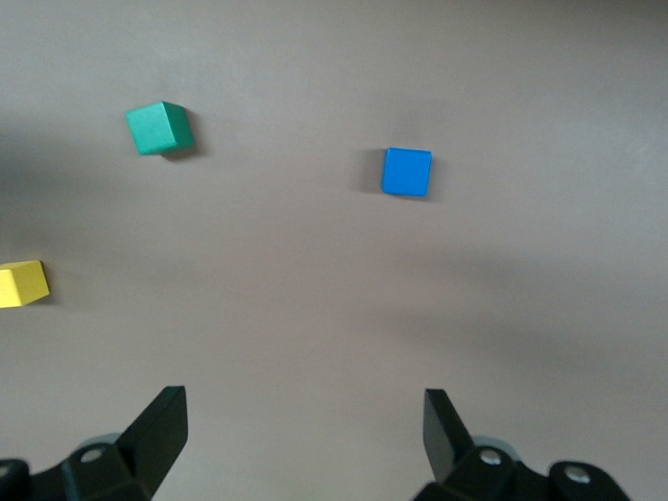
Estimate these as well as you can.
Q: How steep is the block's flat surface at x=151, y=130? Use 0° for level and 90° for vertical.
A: 1°
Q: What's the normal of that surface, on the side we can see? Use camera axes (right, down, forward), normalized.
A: [-0.07, 0.23, -0.97]
